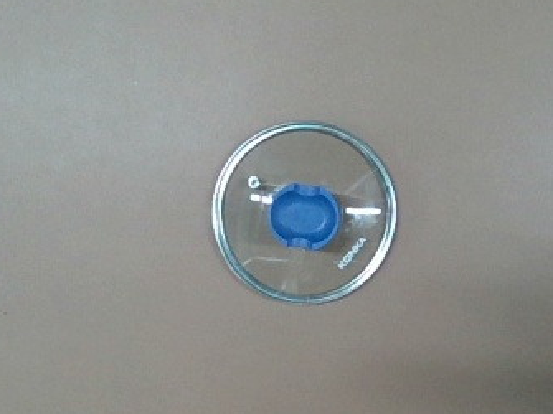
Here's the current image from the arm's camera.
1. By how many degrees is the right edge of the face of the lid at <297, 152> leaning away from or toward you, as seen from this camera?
1° toward me
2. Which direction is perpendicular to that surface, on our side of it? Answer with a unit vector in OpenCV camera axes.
[-0.06, 0.03, -1.00]
